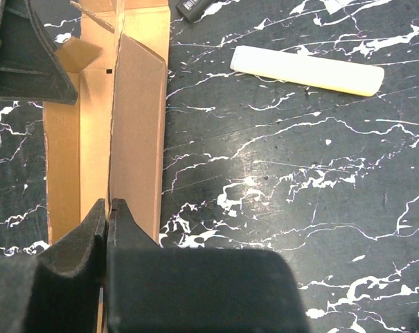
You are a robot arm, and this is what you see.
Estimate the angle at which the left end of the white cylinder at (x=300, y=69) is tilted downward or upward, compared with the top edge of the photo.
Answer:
Upward by 11°.
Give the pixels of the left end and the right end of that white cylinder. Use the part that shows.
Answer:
(x=232, y=56) and (x=380, y=85)
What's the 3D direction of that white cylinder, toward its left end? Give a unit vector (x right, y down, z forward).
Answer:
(-0.94, -0.32, 0.10)
